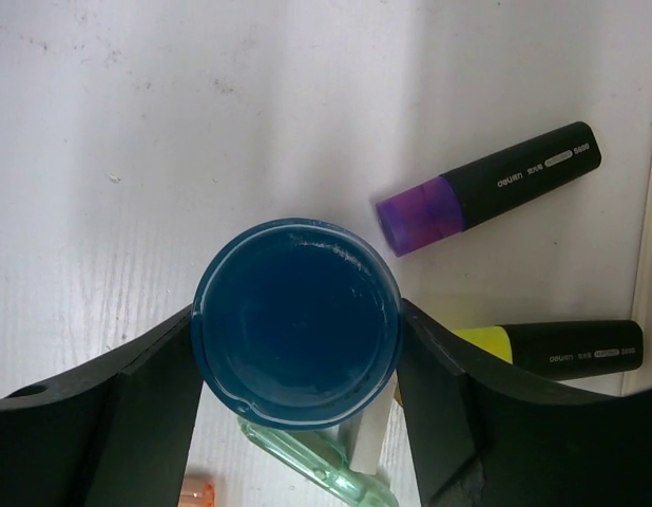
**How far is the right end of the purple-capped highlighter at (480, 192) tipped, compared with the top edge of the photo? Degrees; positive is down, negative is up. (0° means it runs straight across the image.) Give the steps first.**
Ends: right (596, 143); left (383, 233)
Result: -23

